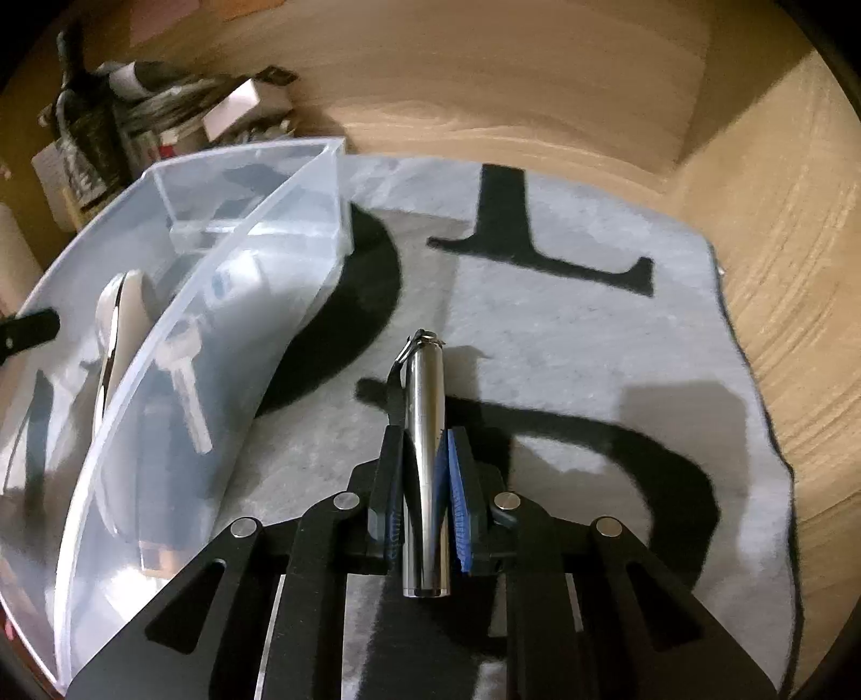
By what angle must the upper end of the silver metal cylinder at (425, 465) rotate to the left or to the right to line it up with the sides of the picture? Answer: turn it to the right by 1°
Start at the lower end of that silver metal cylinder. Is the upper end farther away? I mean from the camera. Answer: yes
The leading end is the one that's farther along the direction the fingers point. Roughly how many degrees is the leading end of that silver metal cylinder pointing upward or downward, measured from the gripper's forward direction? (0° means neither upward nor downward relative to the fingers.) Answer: upward by 44°
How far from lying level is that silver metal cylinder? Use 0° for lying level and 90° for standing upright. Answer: 4°
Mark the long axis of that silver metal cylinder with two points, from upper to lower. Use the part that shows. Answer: (424, 331) and (427, 597)
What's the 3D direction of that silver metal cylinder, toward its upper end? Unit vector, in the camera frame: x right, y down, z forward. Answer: [-0.02, -0.84, 0.54]
